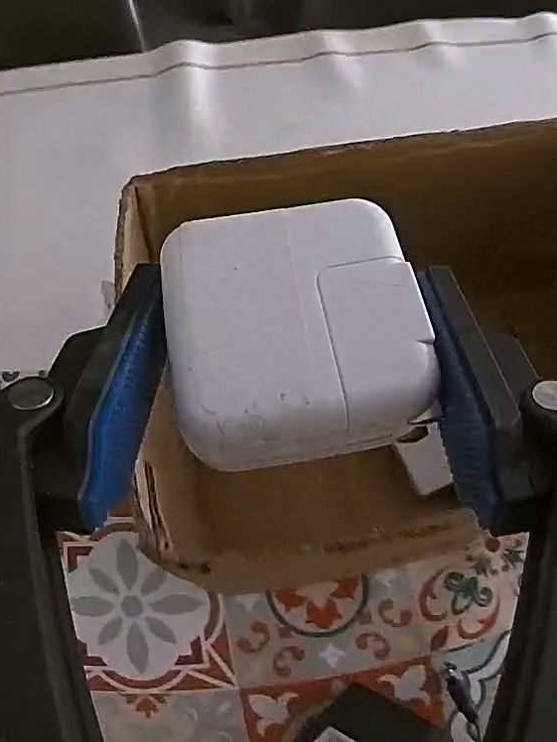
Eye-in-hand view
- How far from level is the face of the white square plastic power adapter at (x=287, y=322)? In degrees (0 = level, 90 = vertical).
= 6°
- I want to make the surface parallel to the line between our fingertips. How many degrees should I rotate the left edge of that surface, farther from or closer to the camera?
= turn it closer to the camera by 2°
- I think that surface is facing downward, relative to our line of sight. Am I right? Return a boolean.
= false
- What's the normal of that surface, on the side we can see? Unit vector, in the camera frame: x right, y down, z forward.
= [-0.03, -0.30, -0.95]
